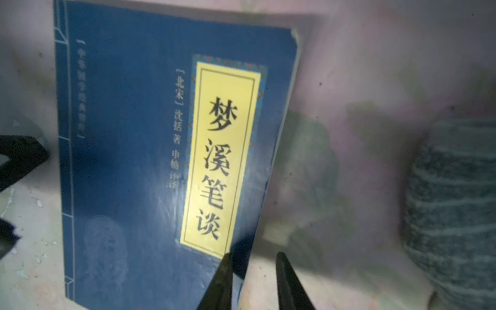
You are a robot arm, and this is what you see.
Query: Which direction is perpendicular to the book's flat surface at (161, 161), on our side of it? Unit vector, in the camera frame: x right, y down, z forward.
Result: (-0.22, 0.18, -0.96)
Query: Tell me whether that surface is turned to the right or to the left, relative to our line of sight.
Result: left
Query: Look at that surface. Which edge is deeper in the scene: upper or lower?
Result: lower
